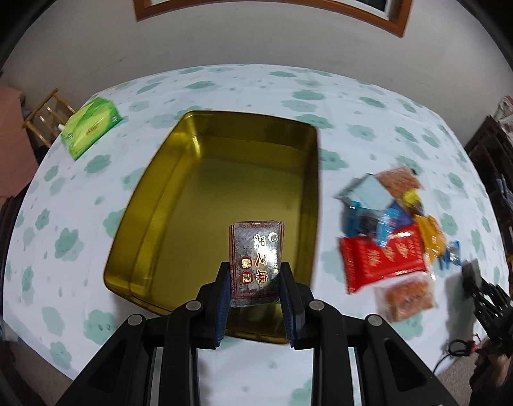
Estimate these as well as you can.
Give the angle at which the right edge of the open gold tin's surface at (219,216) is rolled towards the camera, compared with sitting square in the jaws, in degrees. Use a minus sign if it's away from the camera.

-1

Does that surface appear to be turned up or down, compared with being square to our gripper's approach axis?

Up

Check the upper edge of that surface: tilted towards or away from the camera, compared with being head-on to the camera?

Away

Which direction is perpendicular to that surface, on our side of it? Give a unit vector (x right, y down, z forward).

[0.03, -0.50, -0.87]

